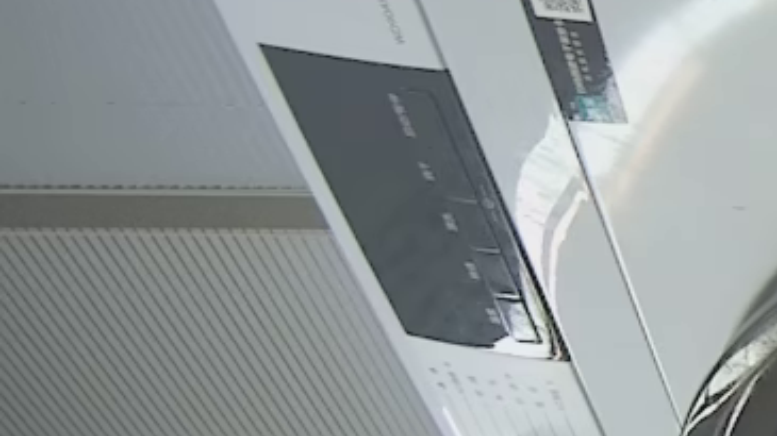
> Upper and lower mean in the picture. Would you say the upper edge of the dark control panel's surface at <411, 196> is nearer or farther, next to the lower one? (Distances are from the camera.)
Nearer.
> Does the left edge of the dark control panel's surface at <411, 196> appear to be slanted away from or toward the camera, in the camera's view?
Away.
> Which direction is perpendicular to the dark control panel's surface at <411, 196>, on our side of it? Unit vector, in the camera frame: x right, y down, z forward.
(-0.56, 0.57, -0.60)
